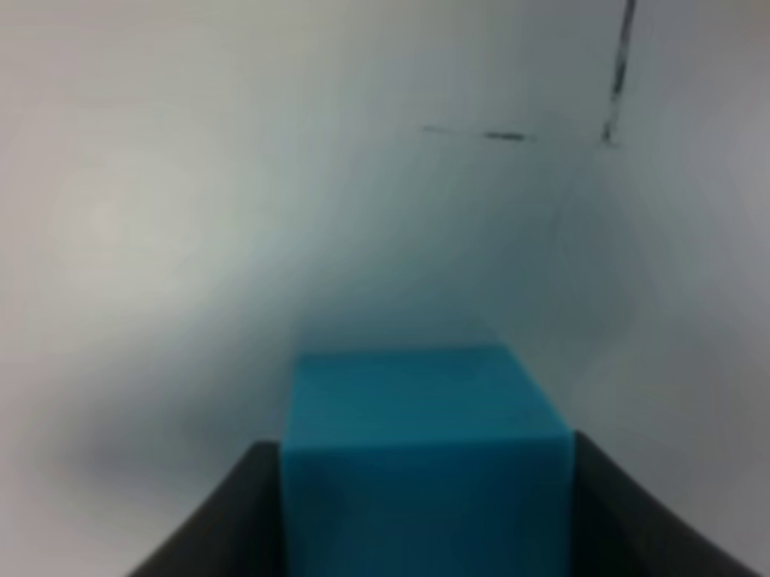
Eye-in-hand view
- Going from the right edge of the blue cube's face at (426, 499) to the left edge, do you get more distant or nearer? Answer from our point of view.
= nearer
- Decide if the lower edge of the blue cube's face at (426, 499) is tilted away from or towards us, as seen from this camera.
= away
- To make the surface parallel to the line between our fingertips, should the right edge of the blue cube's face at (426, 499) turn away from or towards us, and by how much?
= turn it towards us by 5°
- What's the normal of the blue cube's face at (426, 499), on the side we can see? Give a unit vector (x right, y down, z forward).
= [0.09, 0.17, -0.98]
